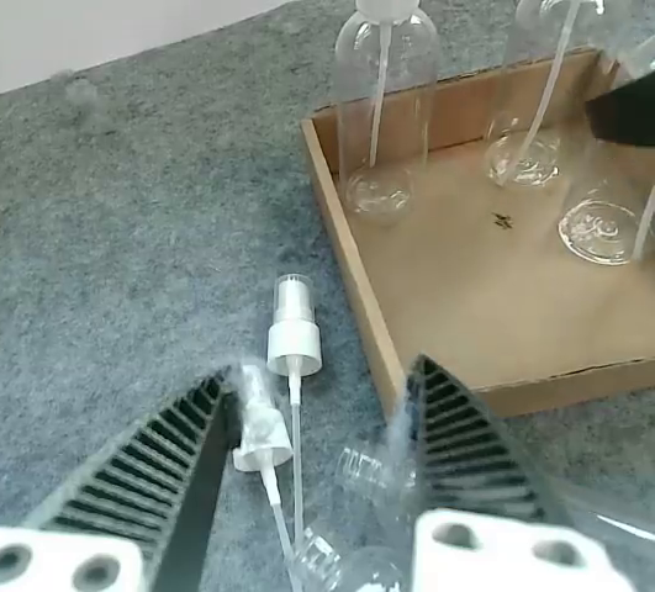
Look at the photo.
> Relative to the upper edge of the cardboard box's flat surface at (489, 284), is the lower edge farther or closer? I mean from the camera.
closer
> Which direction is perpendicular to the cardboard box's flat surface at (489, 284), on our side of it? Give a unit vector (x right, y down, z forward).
[-0.04, -0.54, -0.84]
